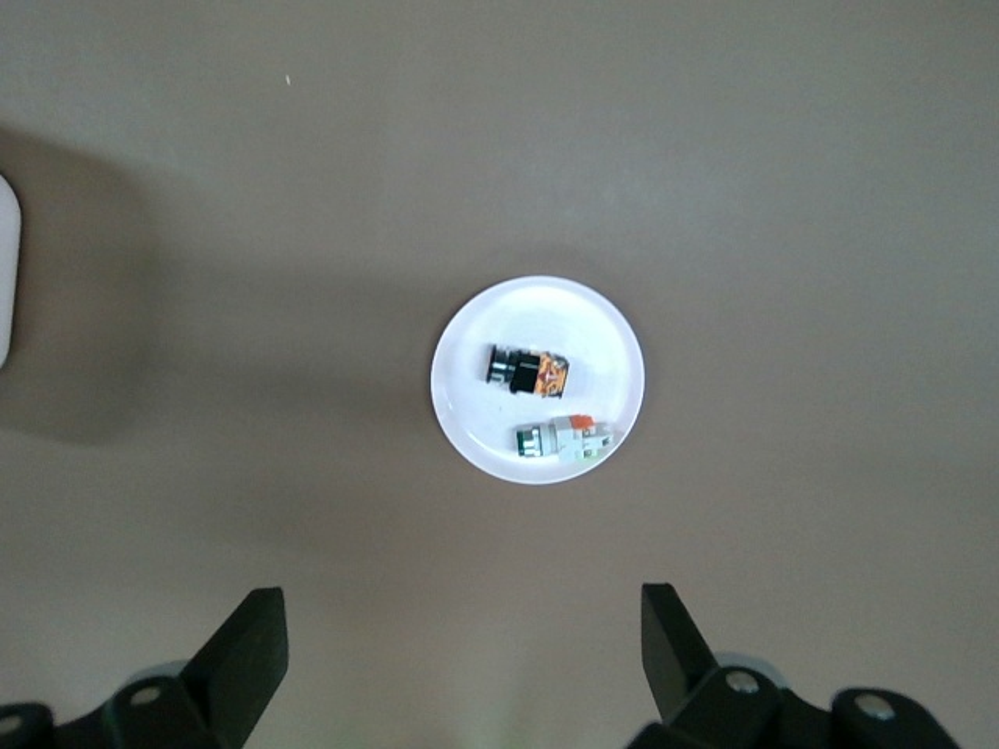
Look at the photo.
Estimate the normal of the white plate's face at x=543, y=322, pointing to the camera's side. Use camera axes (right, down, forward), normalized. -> (0.00, 0.24, -0.97)
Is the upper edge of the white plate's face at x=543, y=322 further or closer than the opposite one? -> Closer
